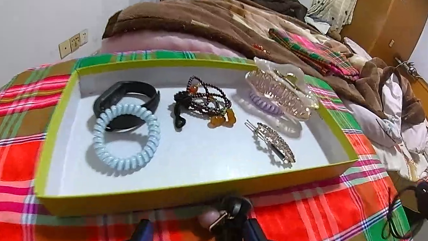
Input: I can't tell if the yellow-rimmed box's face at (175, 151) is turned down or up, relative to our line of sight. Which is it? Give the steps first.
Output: Normal (right, down, forward): (0.22, -0.73, -0.65)
Result: up
